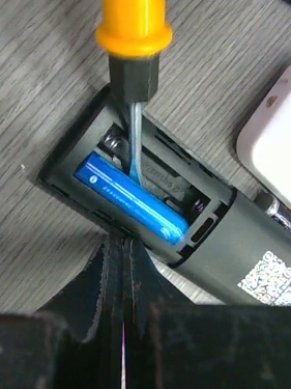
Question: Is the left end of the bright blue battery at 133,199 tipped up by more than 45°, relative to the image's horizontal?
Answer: no

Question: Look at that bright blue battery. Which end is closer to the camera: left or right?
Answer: left

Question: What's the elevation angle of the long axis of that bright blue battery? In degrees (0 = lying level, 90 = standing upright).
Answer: 7°

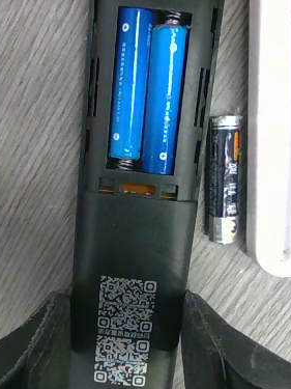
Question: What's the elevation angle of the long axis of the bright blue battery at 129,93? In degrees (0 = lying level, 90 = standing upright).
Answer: 4°

